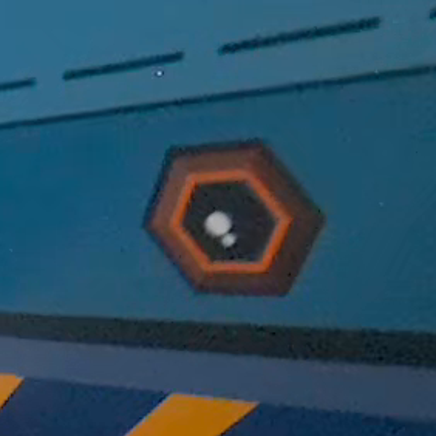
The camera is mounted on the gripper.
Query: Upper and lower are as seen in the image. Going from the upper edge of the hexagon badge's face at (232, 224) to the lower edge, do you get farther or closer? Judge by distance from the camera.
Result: farther
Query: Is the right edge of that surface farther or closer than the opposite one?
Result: closer
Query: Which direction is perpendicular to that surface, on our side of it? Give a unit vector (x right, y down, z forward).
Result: (-0.60, 0.52, -0.61)
